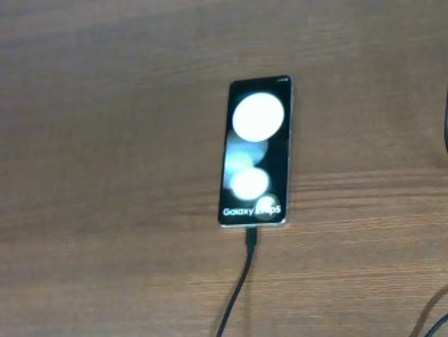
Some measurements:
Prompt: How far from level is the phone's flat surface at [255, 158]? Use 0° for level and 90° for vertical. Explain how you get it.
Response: Normal (right, down, forward): (-0.42, -0.40, -0.81)
Up: (-0.40, -0.41, -0.82)
Result: 1°.

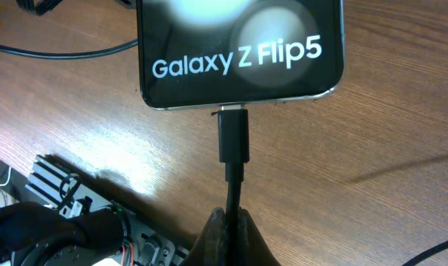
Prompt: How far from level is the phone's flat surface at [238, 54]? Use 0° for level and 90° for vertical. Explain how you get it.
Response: Normal (right, down, forward): (-0.28, 0.02, -0.96)
Up: (-0.35, -0.07, -0.93)
Result: 7°.

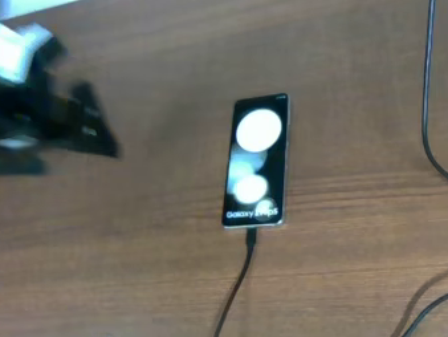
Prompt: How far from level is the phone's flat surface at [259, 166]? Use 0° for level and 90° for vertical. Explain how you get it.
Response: Normal (right, down, forward): (-0.45, -0.43, -0.78)
Up: (-0.42, -0.44, -0.79)
Result: 1°.

